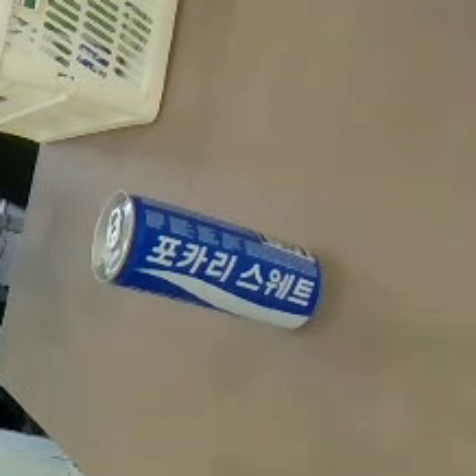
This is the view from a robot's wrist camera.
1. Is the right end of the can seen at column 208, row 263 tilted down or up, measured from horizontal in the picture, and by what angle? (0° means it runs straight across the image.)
16° down.
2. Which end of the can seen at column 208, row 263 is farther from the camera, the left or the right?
Right.
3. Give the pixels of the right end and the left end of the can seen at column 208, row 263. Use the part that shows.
column 320, row 297 and column 94, row 234
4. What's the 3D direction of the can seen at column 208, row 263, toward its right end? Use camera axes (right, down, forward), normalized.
x=0.86, y=0.24, z=0.46
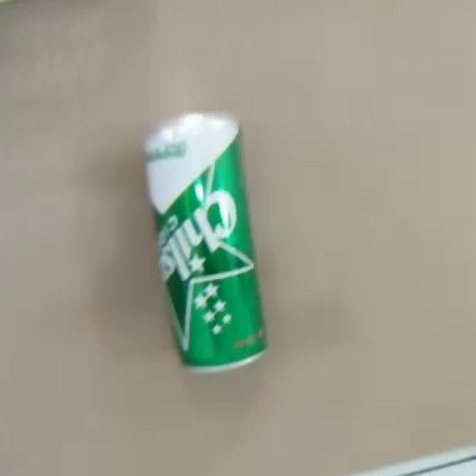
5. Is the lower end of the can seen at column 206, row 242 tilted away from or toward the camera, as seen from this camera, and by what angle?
6° away.
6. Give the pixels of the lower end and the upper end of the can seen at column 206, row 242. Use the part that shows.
column 224, row 369 and column 194, row 113
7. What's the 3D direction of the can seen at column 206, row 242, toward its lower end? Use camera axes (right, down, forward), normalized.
x=0.12, y=0.99, z=0.10
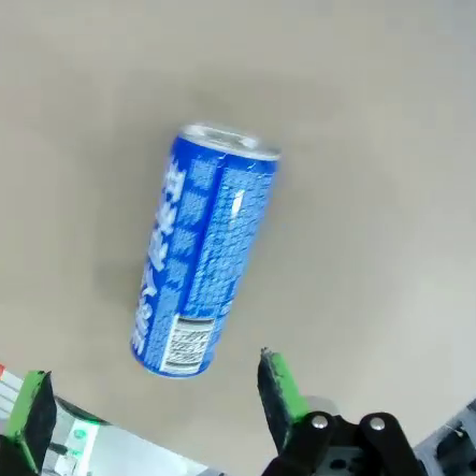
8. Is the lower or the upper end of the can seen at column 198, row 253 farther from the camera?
Lower.
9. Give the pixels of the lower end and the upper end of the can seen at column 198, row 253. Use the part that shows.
column 164, row 377 and column 230, row 129
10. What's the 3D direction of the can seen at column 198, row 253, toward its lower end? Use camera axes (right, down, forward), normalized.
x=-0.28, y=0.90, z=0.34
